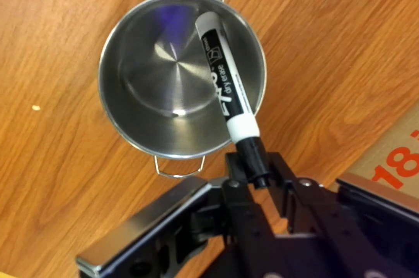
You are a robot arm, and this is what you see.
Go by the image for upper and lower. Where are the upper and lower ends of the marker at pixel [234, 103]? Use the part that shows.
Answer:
[205, 12] and [262, 187]
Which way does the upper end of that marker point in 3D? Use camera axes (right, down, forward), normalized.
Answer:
(-0.29, -0.95, 0.15)
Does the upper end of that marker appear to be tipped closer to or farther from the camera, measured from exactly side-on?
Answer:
Farther
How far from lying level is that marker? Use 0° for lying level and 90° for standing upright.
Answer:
34°
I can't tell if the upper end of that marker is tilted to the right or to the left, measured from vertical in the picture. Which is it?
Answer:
Left
